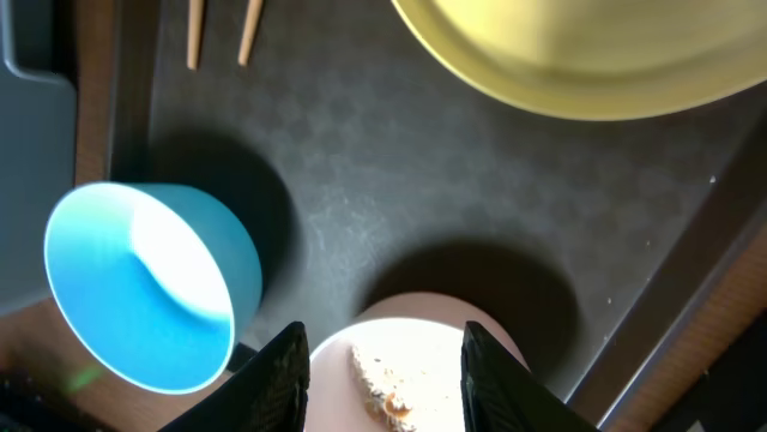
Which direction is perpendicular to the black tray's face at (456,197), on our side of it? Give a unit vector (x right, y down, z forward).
x=-0.25, y=0.29, z=-0.92
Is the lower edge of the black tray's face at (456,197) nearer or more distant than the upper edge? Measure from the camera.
More distant
